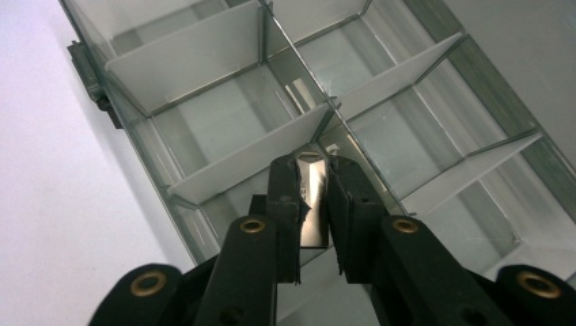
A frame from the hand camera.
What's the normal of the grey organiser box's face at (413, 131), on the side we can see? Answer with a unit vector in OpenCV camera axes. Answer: [0.09, -0.24, -0.97]
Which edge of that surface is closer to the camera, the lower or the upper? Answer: lower
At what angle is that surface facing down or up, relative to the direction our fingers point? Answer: up by 31 degrees
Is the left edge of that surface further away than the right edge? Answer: no
